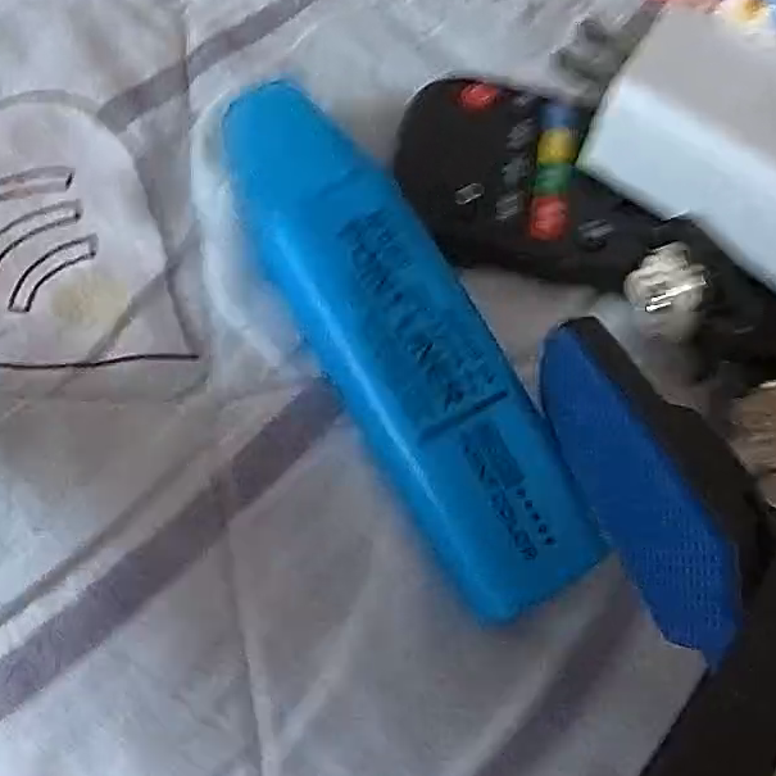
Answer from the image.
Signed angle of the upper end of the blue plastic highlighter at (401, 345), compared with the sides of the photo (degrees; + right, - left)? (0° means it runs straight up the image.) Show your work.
Ends: upper (245, 92); lower (551, 595)
Result: -31
